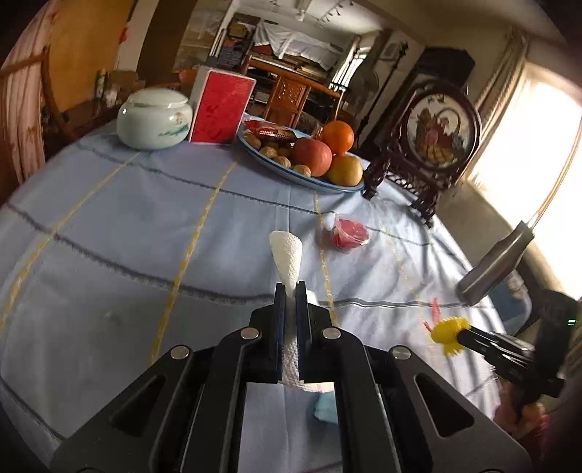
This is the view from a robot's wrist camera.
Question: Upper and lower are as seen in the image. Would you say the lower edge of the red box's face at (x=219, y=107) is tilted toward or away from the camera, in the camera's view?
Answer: Away.

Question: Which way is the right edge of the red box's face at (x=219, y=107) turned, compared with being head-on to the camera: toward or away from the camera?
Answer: Away.

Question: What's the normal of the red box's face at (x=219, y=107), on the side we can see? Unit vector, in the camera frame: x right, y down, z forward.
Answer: [0.51, 0.70, -0.50]

